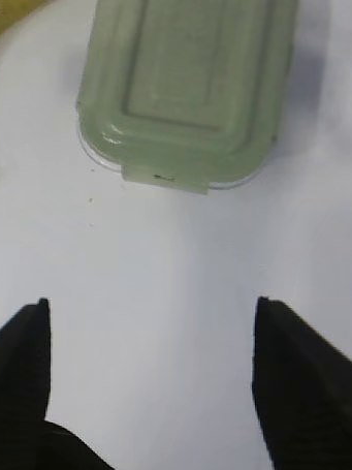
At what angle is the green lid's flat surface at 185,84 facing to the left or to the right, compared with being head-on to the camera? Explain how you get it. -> Normal (right, down, forward): (-0.01, -0.15, -0.99)
Result: 0 degrees
